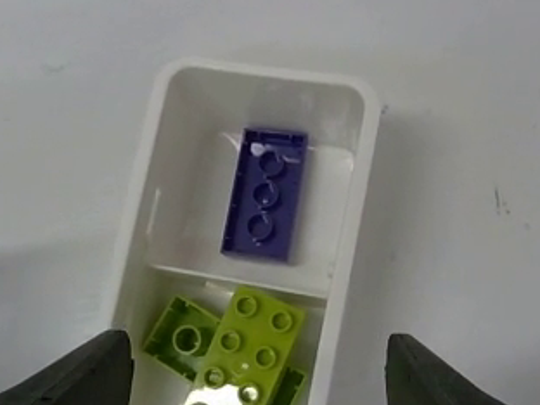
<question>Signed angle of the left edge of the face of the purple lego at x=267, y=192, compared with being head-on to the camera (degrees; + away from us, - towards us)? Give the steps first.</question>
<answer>Normal (right, down, forward): [-0.10, -0.25, -0.96]
Result: 6</answer>
